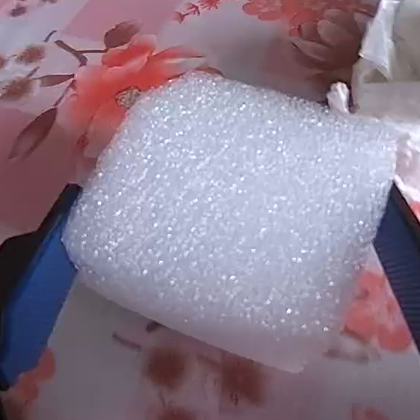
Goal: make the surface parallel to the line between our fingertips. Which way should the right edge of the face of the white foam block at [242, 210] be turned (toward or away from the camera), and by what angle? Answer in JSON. {"turn": "away", "degrees": 2}
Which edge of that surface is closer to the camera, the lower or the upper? lower
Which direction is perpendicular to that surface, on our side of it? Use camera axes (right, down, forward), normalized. (-0.06, -0.40, -0.92)
